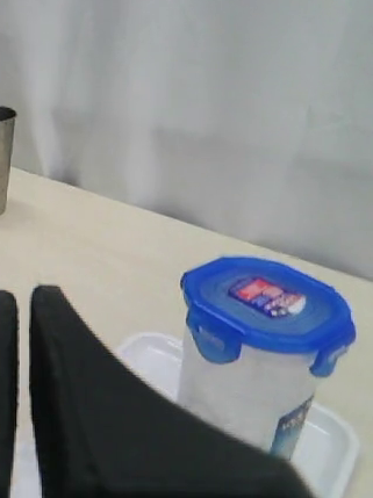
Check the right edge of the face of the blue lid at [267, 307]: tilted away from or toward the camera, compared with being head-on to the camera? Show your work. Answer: Normal (right, down, forward): x=0.14, y=-0.87, z=-0.47
Result: Away.
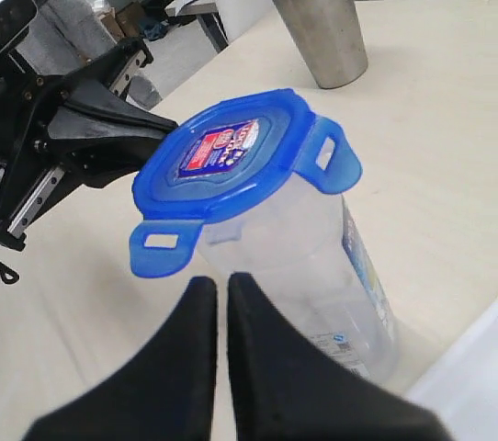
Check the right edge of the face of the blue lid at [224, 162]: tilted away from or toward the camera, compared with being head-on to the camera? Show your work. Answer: Normal (right, down, forward): x=-0.40, y=-0.67, z=-0.62
Result: Toward.
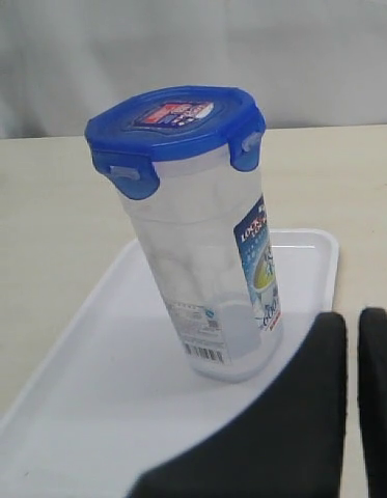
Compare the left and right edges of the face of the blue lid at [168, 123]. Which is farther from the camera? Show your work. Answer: Normal (right, down, forward): x=-0.23, y=-0.80, z=-0.55
Result: Left.
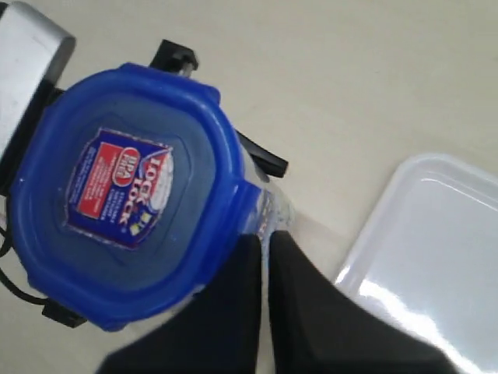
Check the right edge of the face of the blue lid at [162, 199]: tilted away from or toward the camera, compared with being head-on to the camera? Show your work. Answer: Normal (right, down, forward): x=-0.25, y=-0.12, z=-0.96
Result: Toward.
